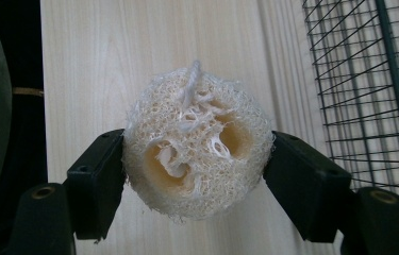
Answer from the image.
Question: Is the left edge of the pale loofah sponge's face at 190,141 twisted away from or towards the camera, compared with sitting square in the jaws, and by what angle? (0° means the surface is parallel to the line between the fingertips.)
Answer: 4 degrees away from the camera

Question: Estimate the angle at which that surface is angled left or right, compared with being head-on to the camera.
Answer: 1 degree right

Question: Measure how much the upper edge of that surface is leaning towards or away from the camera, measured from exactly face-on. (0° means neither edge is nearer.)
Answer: 13 degrees towards the camera

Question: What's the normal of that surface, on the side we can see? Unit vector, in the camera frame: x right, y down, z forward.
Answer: [0.05, 0.17, -0.98]

